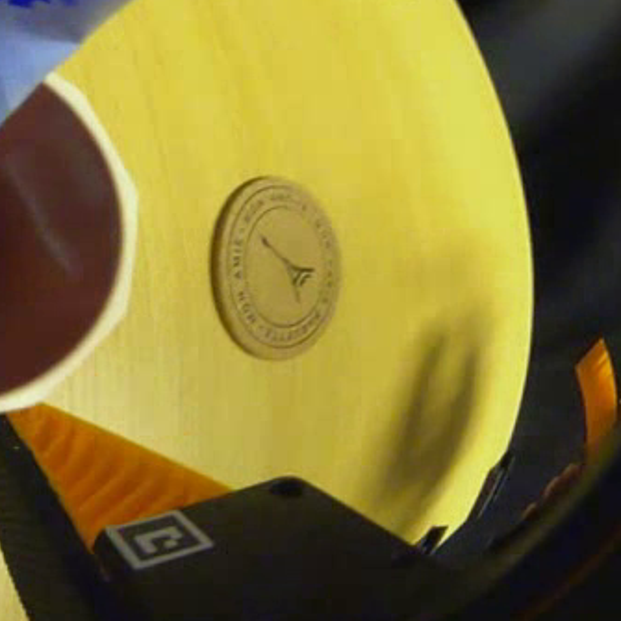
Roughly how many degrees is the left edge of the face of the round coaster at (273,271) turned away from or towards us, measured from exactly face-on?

Towards by 51 deg.

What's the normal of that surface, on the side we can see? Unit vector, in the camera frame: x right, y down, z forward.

[0.81, -0.03, -0.58]

